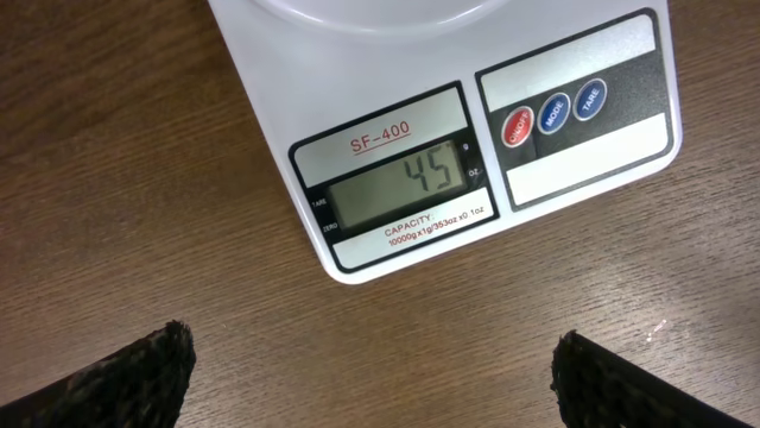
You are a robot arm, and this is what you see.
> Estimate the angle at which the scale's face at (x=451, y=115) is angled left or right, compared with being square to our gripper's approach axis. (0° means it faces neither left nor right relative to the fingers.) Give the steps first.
Normal (right, down, forward): (0.06, 0.26, -0.96)
Fingers: (0.01, -0.44, 0.90)
Result: Right by 4°
